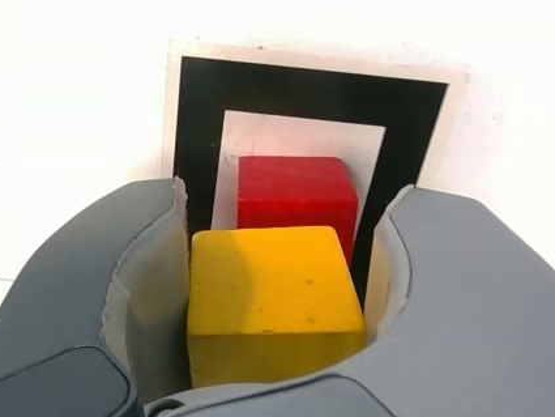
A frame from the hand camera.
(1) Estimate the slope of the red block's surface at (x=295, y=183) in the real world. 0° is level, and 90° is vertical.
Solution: 87°
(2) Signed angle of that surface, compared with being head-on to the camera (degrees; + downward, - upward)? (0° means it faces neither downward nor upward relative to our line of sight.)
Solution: -64
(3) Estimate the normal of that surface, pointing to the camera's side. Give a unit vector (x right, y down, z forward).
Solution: (0.05, -0.88, -0.47)
